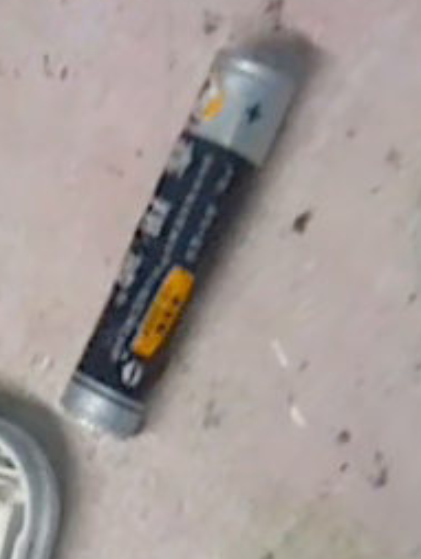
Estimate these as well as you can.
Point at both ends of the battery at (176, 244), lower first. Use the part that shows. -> (88, 427) and (272, 45)
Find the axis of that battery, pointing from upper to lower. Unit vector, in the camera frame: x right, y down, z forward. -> (-0.45, 0.89, -0.05)
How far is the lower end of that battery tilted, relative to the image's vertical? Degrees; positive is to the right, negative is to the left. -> -26
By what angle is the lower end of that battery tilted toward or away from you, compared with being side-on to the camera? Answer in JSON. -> {"direction": "toward", "degrees": 3}
